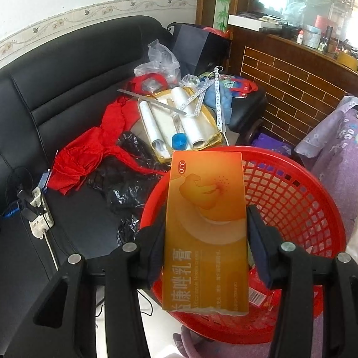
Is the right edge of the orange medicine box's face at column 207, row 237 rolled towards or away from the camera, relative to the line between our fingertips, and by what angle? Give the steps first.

Normal (right, down, forward): [-0.08, -0.46, -0.88]
Line between the fingertips: [0.99, 0.01, -0.14]
Result: Away from the camera by 2°.

